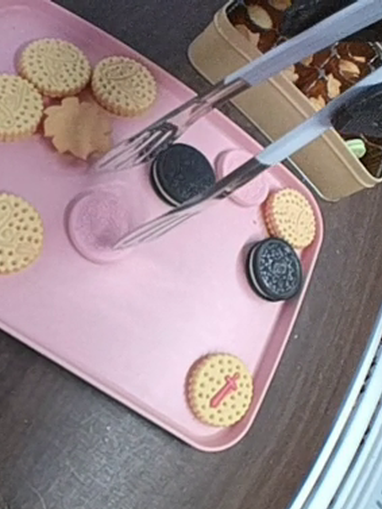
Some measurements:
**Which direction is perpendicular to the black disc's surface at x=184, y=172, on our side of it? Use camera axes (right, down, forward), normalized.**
x=0.50, y=-0.18, z=-0.85

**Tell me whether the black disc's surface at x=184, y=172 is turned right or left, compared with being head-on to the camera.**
Right.

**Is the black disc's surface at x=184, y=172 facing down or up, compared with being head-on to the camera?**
Up.

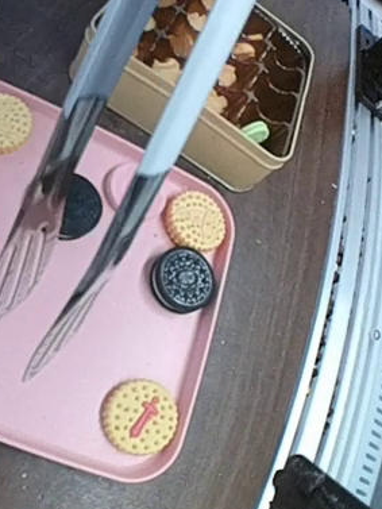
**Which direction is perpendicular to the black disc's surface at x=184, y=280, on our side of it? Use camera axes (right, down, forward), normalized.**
x=0.46, y=-0.33, z=-0.82

